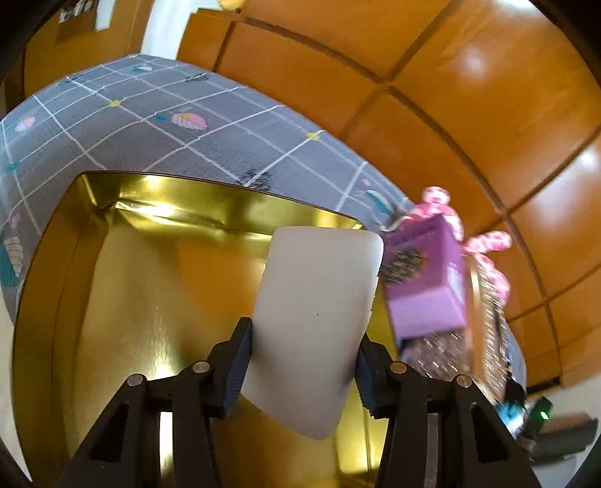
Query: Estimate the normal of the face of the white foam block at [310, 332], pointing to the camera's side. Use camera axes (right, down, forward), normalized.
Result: [-0.51, -0.36, -0.78]
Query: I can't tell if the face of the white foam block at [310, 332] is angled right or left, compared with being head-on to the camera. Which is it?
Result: Left
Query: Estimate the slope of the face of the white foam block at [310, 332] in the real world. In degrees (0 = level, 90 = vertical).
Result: 55°
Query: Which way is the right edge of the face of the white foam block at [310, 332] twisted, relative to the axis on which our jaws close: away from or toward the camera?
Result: Toward
